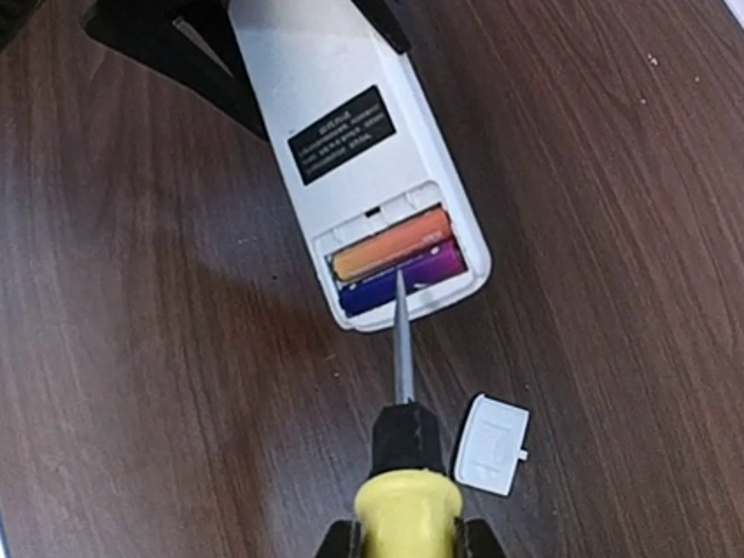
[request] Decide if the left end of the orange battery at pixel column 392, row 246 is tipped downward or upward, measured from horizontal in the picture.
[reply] downward
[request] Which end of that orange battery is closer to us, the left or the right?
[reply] the right end
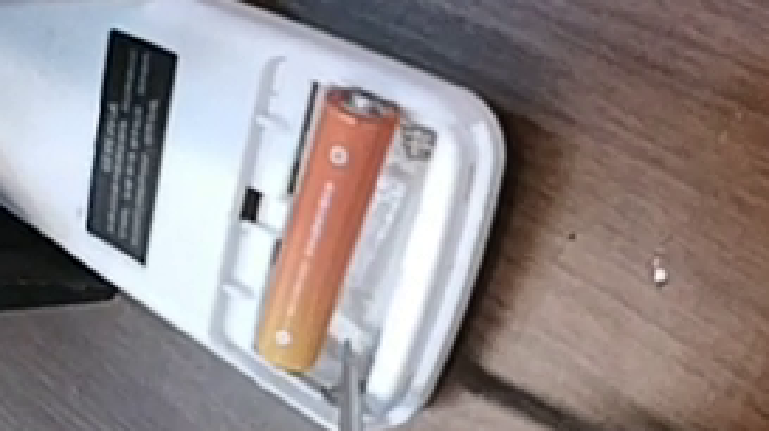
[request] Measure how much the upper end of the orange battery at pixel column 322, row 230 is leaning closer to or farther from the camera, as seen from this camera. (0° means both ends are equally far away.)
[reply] 22° closer to the camera
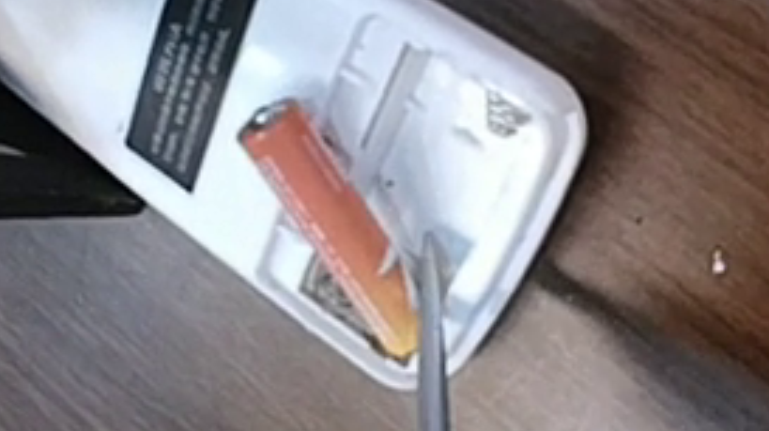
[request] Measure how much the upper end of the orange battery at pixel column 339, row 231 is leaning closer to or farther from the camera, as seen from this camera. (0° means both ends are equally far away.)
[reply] 13° closer to the camera
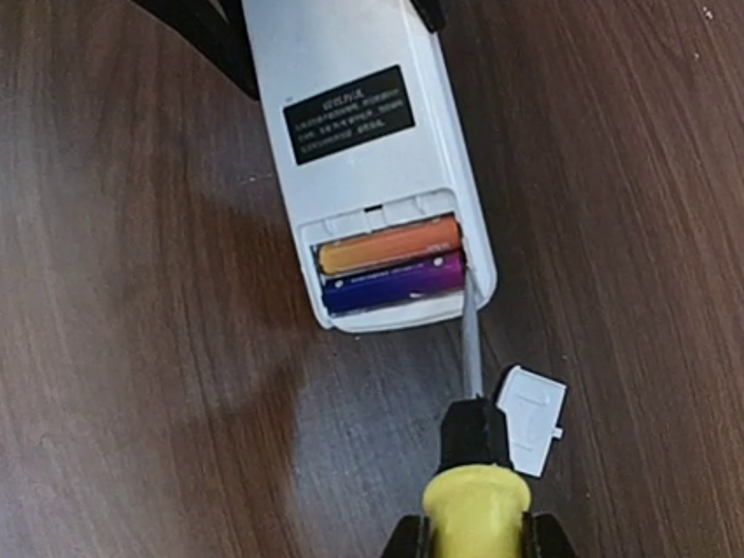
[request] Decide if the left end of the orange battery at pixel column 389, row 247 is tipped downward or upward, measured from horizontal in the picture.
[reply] downward
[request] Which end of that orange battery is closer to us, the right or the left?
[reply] the right end
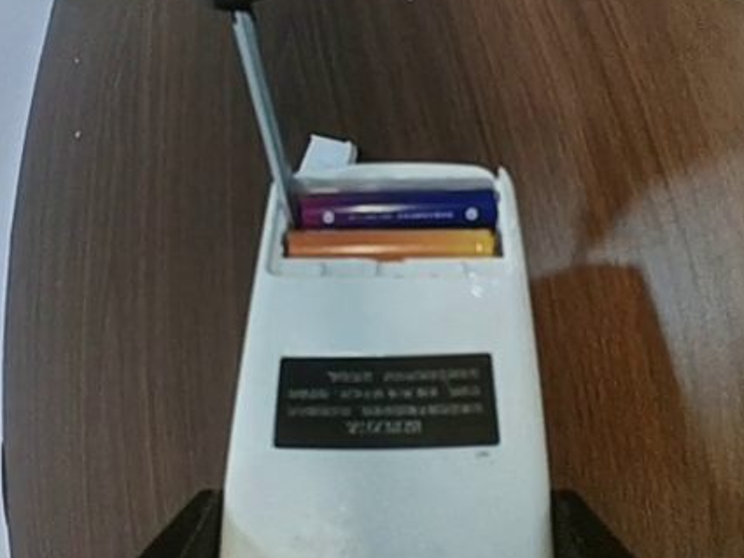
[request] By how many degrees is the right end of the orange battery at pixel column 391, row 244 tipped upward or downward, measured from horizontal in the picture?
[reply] 0°
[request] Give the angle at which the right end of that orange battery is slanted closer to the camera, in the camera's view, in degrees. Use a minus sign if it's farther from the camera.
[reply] 0
